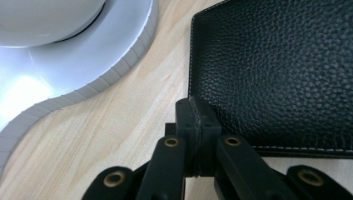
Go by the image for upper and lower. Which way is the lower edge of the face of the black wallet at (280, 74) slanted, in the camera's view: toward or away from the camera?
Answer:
Toward.
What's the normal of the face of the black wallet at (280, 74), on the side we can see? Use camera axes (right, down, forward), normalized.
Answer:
[-0.53, -0.24, -0.81]
